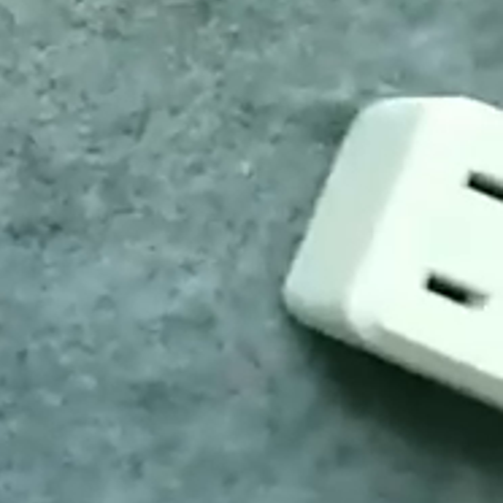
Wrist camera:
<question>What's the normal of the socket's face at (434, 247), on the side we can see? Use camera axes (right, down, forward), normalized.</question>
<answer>(0.28, 0.04, -0.96)</answer>
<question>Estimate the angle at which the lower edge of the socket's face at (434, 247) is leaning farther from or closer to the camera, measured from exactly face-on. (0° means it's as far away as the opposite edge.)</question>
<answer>Farther from the camera by 2°.</answer>
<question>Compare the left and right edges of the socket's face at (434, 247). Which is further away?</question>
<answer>The right edge.</answer>
